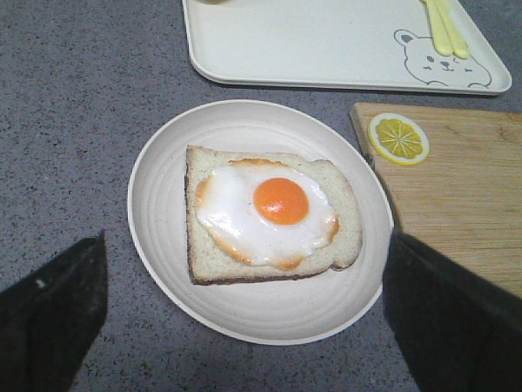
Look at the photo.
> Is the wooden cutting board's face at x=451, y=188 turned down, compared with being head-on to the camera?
nope
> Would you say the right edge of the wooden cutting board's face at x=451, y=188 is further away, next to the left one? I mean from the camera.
yep
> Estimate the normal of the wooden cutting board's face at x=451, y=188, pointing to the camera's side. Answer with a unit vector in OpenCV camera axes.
[0.28, -0.49, -0.83]
